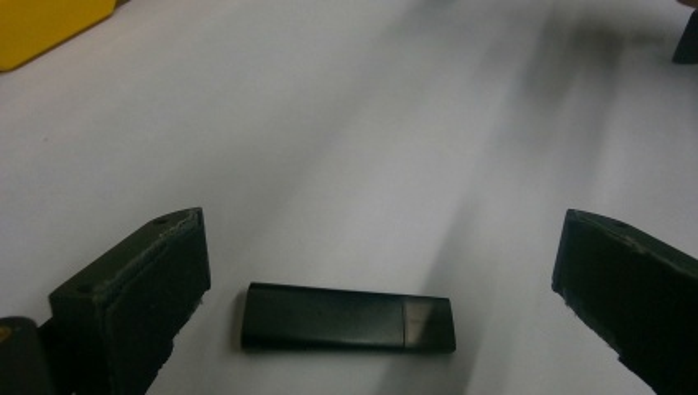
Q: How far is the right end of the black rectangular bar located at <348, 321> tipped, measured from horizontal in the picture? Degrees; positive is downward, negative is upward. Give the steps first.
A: Ends: right <454, 326>; left <244, 315>
Result: 3
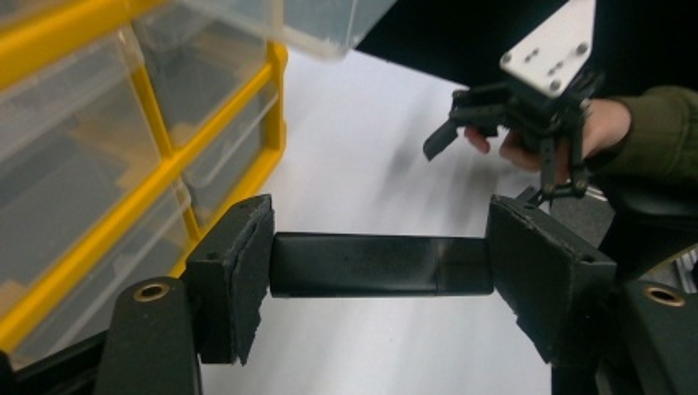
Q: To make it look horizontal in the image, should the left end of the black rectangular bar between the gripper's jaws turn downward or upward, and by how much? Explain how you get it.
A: Ends: left <270, 266>; right <489, 268>
Result: 0 degrees
